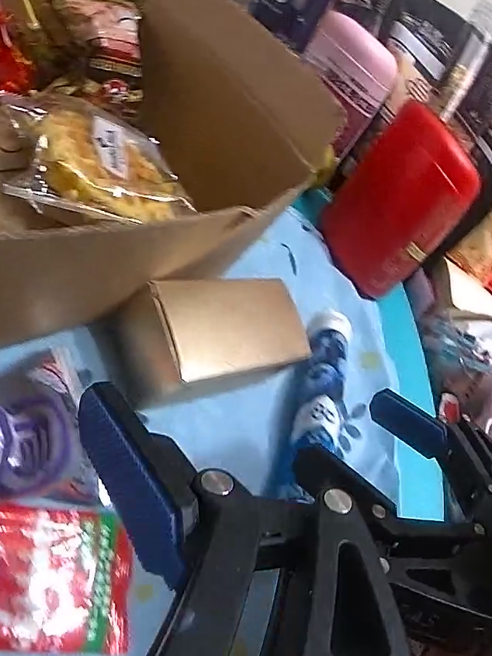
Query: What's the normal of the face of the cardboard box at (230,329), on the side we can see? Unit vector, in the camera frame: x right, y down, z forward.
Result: (0.71, -0.40, -0.59)
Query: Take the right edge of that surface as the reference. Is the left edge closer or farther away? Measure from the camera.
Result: closer
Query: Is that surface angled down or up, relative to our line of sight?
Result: up
